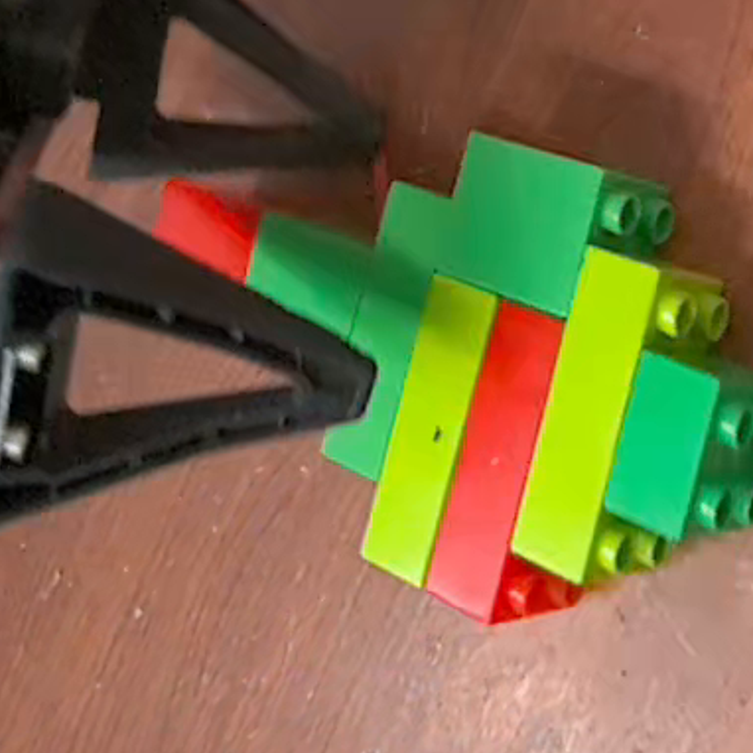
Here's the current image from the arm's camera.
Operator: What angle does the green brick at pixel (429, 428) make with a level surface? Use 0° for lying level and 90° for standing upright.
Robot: 1 deg
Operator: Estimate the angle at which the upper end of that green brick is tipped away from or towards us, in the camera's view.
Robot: 11 deg towards
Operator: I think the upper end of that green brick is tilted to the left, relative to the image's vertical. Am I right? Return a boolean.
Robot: false
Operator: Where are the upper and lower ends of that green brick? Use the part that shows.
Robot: (467, 284) and (390, 578)
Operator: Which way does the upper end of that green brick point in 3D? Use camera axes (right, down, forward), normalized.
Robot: [0.26, -0.95, -0.16]
